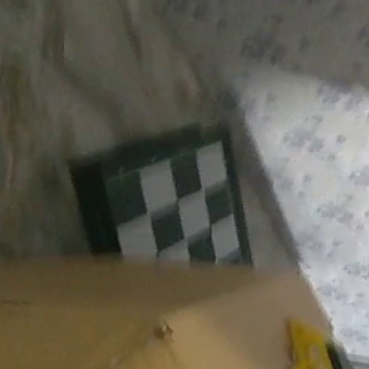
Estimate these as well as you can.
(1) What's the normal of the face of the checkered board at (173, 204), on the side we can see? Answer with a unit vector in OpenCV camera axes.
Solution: [0.74, 0.01, -0.67]
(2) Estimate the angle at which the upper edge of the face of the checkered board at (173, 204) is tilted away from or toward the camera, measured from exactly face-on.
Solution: 2 degrees toward
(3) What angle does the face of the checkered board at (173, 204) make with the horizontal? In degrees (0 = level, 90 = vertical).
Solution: 0 degrees
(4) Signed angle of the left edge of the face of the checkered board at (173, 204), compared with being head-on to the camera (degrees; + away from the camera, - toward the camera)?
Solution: -47
